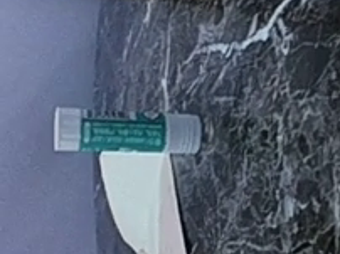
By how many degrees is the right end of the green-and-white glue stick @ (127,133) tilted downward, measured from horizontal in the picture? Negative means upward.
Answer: 2
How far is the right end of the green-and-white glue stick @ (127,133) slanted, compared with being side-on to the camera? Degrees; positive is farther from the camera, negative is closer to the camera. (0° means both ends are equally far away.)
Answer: 10
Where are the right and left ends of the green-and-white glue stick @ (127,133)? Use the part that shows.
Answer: (201,136) and (54,130)
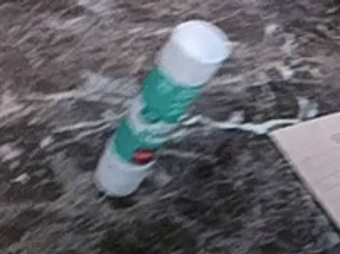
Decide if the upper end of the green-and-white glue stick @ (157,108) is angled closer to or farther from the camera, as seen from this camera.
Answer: Closer
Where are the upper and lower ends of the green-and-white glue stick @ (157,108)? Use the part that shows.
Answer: (214,26) and (106,194)
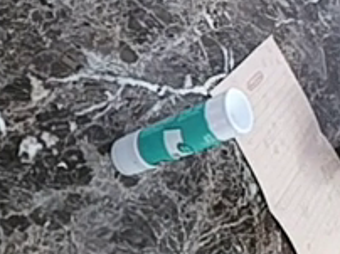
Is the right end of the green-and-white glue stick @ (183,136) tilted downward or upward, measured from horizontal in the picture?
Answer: Up
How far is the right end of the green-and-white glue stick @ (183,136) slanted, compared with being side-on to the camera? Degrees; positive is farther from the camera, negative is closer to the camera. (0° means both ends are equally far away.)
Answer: -38
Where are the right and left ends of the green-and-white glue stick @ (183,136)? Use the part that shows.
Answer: (251,107) and (113,163)
